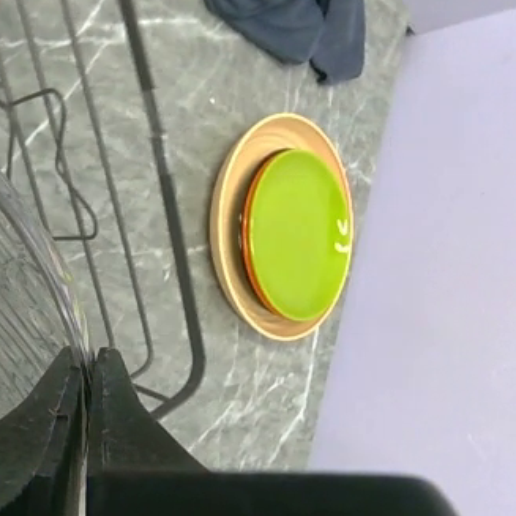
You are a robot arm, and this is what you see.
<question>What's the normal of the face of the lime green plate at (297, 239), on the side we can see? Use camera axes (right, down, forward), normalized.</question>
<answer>(0.77, 0.00, -0.64)</answer>
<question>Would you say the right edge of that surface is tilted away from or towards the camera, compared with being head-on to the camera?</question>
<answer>away</answer>
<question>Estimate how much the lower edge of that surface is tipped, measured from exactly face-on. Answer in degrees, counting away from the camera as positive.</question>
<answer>-2</answer>
